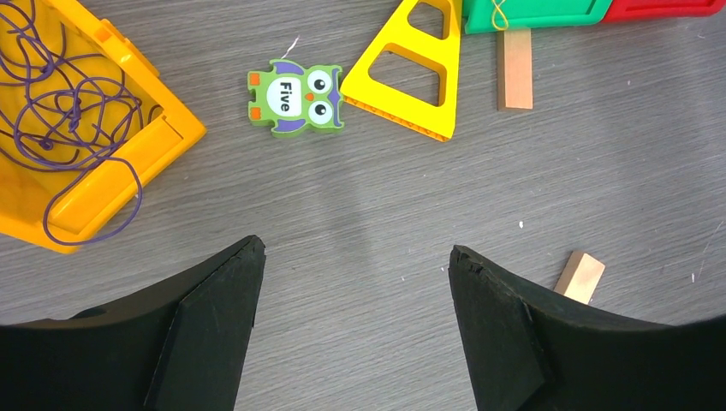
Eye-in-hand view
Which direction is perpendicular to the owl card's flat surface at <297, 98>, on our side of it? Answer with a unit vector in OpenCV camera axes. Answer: (0.17, -0.02, -0.99)
